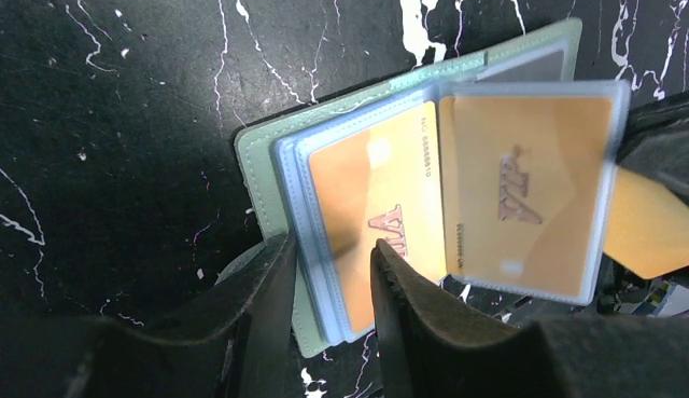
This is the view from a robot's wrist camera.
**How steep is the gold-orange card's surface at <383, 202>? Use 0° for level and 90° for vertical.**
2°.

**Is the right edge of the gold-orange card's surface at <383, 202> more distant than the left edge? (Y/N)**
Y

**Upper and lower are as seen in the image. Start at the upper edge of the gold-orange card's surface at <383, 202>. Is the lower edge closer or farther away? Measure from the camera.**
Farther away.

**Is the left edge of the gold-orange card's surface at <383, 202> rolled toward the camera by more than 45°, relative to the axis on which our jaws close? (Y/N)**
N

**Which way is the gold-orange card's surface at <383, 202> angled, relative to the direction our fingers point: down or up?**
Up.

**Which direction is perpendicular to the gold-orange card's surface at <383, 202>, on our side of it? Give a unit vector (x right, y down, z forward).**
x=0.49, y=0.37, z=-0.79

